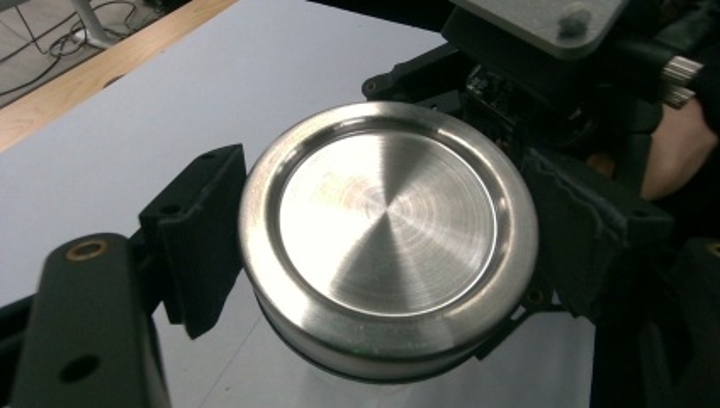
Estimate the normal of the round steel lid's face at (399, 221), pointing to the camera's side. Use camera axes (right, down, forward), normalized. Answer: x=0.01, y=-0.52, z=-0.85
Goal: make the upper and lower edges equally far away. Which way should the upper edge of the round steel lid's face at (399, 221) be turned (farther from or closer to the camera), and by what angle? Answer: Turn it closer to the camera by 29°.
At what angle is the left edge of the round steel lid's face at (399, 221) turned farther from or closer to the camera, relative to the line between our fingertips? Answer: Closer to the camera by 1°.
